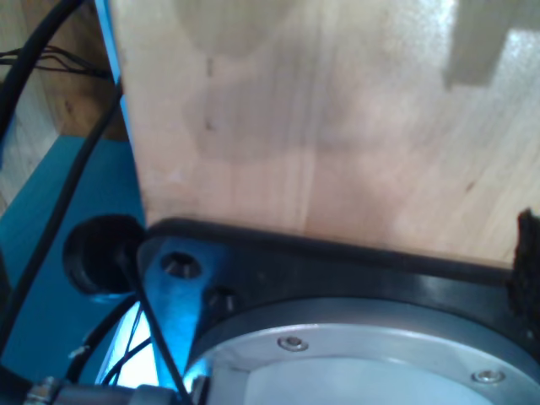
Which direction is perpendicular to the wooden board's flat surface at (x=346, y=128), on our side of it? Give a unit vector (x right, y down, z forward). x=-0.14, y=0.70, z=-0.70
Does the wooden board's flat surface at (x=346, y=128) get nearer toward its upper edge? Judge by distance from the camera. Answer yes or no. Yes
